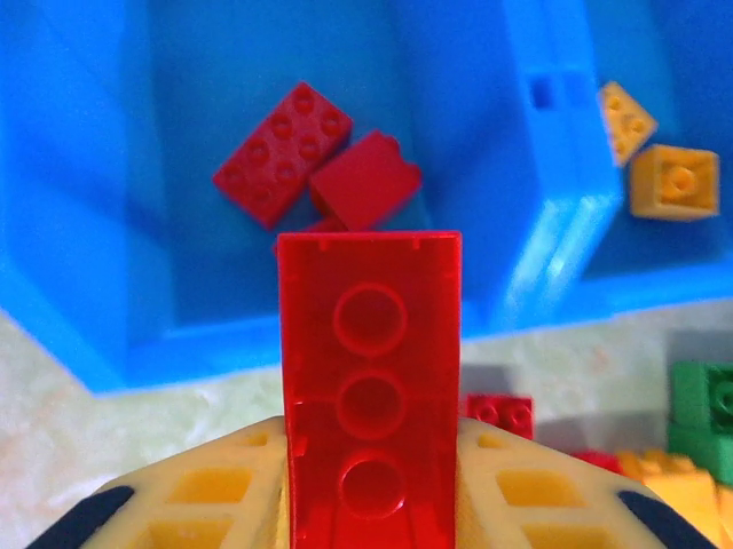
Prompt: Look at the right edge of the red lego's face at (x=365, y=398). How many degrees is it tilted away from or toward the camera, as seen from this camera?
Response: 0°.

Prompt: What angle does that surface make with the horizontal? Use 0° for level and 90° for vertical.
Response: 10°.

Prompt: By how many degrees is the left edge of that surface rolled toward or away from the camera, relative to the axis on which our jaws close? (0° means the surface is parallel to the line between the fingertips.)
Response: Toward by 1°.

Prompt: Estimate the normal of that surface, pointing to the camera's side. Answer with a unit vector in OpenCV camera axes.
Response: x=0.01, y=0.04, z=-1.00

